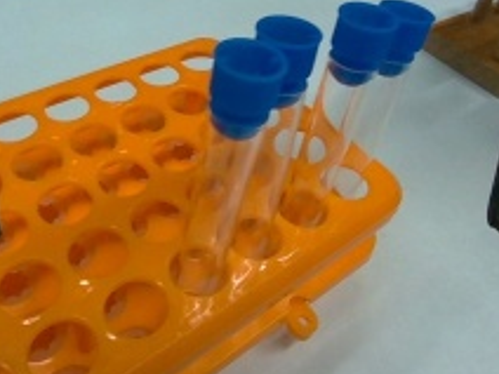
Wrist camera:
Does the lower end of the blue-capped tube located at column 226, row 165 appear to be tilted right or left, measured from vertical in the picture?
left
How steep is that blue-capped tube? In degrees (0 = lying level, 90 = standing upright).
87 degrees
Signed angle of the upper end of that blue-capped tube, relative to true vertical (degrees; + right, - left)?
3
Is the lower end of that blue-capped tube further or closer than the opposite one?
further
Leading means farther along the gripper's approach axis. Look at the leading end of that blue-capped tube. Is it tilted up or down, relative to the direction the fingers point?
down
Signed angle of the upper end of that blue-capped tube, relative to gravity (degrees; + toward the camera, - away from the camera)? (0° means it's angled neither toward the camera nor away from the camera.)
1
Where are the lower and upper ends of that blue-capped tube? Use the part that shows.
column 194, row 294 and column 257, row 41
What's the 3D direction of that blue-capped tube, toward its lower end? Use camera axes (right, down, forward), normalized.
x=-0.20, y=0.63, z=0.75
